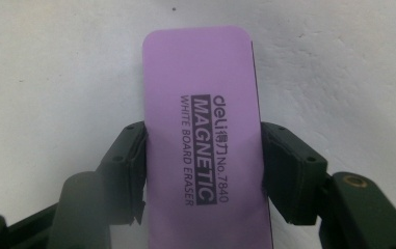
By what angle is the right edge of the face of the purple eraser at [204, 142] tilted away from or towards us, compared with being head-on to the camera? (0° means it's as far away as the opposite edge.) Away from us by 4 degrees.
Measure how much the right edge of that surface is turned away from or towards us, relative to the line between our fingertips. Towards us by 2 degrees.
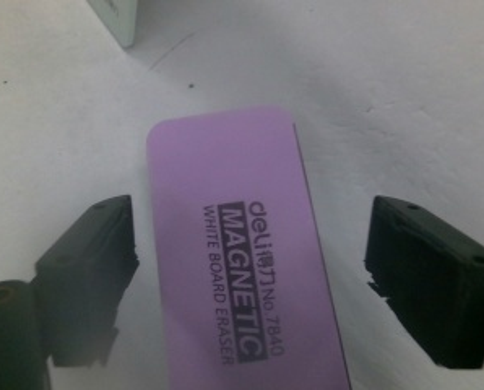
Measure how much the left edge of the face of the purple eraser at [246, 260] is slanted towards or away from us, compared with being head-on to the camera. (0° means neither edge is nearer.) Towards us by 2 degrees.
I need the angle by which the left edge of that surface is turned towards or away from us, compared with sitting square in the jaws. Away from us by 3 degrees.
